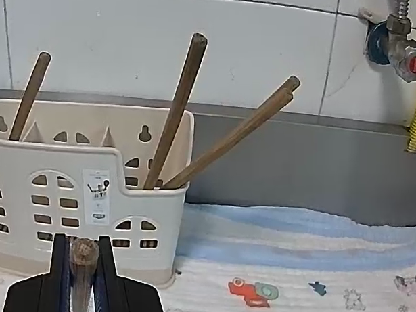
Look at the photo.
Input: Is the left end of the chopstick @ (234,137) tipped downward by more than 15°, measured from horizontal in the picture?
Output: yep
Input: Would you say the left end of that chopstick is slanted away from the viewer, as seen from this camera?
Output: yep
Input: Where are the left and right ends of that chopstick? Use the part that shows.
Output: (165,191) and (300,82)
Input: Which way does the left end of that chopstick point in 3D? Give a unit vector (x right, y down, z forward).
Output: x=-0.58, y=0.45, z=0.68
